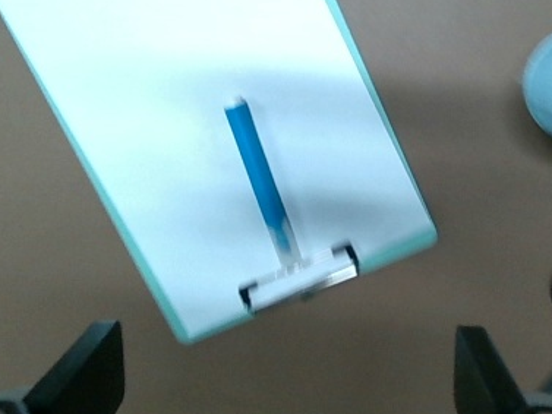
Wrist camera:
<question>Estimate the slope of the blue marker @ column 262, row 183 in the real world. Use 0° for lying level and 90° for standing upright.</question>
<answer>4°</answer>
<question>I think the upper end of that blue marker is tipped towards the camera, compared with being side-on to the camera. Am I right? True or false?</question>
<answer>True</answer>
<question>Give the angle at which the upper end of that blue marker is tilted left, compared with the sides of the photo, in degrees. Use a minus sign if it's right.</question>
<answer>20</answer>
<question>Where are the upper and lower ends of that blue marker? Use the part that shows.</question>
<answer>column 232, row 100 and column 293, row 266</answer>
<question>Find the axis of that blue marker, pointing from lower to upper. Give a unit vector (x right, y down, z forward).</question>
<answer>(-0.32, -0.88, -0.34)</answer>
